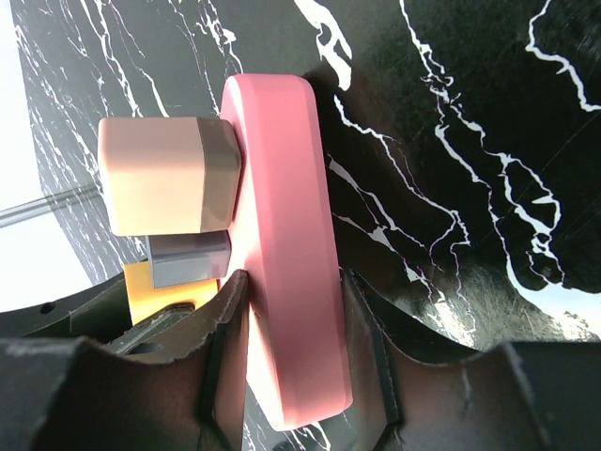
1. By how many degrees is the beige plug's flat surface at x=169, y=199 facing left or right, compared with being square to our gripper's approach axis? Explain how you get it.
Normal (right, down, forward): [0.29, 0.76, -0.58]
Fingers: [0.00, -0.76, 0.65]
Result: Right by 17 degrees.
